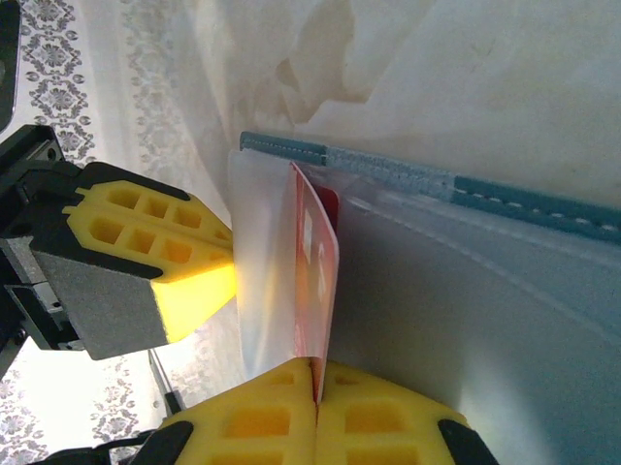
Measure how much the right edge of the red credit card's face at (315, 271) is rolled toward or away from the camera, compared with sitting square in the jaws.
80° toward
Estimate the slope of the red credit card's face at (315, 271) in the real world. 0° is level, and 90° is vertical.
21°
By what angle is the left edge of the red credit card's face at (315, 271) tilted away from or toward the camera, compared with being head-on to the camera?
79° away
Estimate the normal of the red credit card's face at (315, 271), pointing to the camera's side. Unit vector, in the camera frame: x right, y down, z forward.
[-0.98, 0.01, -0.18]
